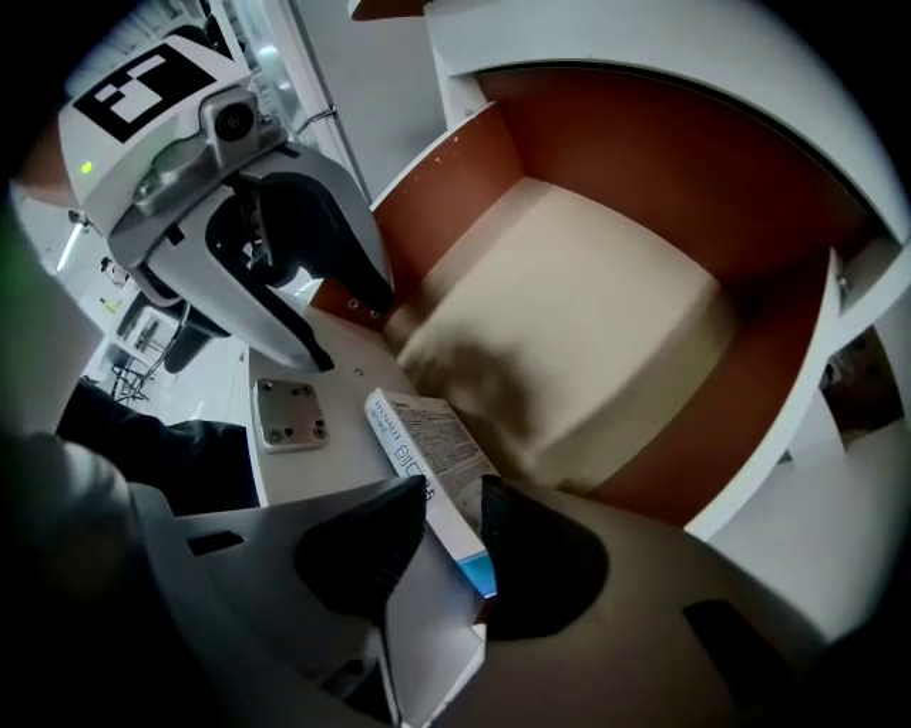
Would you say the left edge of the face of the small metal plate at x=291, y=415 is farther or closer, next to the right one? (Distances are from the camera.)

Closer.

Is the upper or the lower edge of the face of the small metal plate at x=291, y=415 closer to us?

Lower.

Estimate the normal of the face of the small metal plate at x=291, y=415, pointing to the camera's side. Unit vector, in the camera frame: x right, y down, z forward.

x=0.70, y=-0.65, z=-0.28

